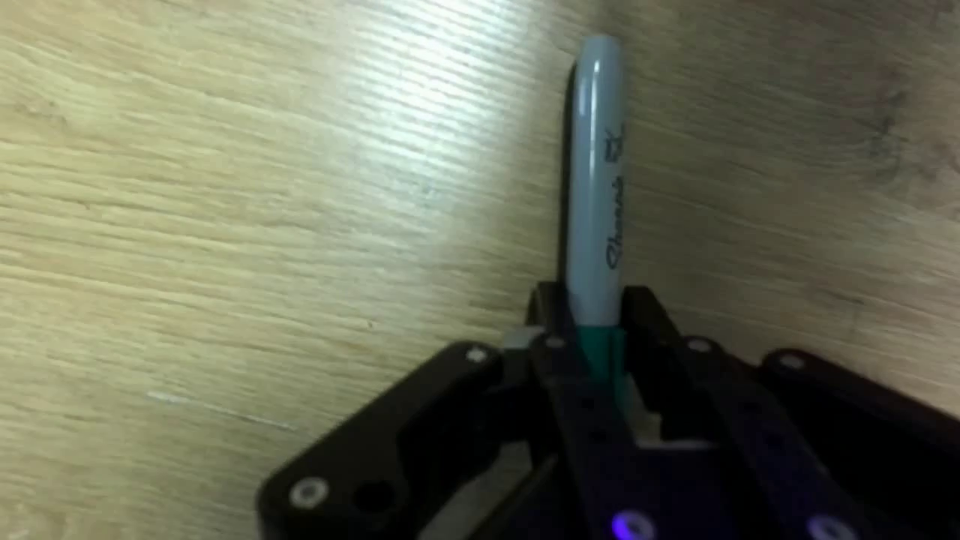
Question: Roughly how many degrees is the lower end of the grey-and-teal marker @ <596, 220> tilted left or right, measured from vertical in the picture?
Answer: 0 degrees

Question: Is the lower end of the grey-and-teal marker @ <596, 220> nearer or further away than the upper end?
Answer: nearer

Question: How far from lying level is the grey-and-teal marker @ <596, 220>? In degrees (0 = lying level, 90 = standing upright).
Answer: 5 degrees

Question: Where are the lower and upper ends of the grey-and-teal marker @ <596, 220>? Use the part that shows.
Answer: <596, 394> and <595, 35>

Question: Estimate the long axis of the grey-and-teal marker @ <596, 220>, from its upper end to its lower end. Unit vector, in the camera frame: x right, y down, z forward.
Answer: [-0.02, 1.00, -0.09]

